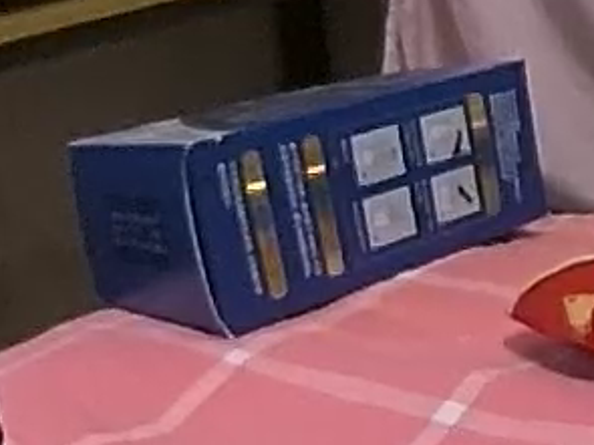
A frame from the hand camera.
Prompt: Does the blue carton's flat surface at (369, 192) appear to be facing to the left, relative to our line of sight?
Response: No.

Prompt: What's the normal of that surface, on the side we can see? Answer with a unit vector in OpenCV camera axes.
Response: x=0.51, y=0.03, z=-0.86

